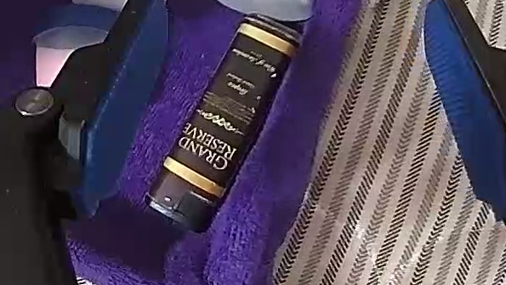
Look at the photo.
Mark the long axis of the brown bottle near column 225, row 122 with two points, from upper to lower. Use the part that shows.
column 276, row 20 and column 172, row 222
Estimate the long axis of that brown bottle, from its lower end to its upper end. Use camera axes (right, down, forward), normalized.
(0.43, -0.90, 0.04)
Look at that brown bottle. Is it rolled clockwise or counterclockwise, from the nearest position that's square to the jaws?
Clockwise
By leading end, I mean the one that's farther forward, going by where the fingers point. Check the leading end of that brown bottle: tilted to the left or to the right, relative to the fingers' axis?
To the right
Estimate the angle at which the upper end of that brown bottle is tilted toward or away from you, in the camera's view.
Away from me by 3 degrees
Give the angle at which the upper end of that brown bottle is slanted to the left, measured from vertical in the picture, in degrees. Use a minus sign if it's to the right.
-27
